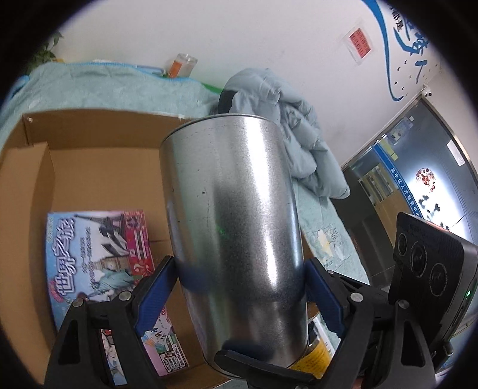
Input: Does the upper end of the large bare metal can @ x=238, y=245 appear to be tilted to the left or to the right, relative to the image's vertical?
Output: left
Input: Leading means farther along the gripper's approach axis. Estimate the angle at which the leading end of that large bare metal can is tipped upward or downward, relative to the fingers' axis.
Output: up by 70 degrees
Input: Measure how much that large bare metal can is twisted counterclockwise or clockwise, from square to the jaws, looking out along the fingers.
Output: CCW by 9 degrees
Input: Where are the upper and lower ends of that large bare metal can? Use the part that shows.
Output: x=221, y=115 and x=258, y=372
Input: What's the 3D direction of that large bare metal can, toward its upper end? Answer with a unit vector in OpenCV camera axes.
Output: (-0.14, -0.98, 0.14)
